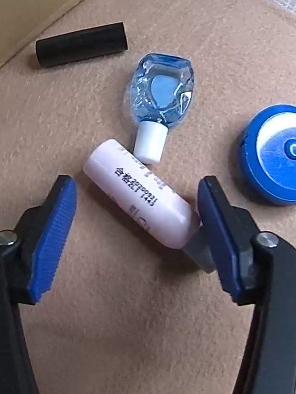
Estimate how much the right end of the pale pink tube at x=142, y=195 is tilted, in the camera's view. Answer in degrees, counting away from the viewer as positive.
-5
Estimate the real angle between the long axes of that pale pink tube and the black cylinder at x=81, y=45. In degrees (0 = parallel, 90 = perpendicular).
56 degrees
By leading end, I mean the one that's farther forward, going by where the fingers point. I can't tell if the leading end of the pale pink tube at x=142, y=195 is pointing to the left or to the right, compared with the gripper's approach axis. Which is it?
left
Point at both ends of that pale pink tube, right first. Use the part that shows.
x=190, y=239 and x=95, y=149
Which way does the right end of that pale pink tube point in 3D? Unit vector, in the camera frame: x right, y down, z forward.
x=0.72, y=0.69, z=-0.07
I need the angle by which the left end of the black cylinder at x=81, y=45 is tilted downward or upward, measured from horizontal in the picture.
12 degrees down
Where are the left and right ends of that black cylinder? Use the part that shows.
x=36, y=55 and x=126, y=36
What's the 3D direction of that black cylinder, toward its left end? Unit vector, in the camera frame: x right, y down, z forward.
x=-0.98, y=0.21, z=-0.03
